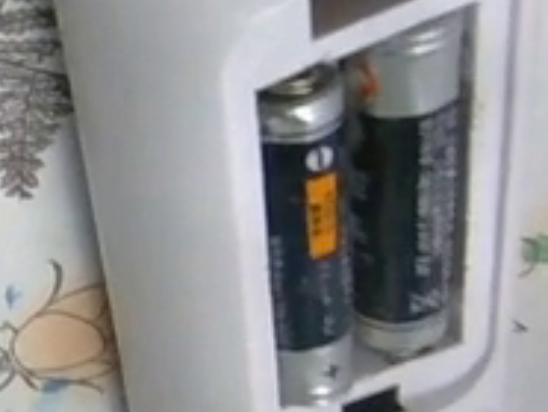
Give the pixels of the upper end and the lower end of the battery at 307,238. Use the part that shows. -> 297,70 and 316,404
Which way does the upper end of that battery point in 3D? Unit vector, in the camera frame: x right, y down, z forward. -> [-0.08, -0.81, -0.59]
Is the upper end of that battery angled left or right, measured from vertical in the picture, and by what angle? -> Left by 3°.
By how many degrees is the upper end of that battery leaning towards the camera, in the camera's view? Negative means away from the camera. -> 38
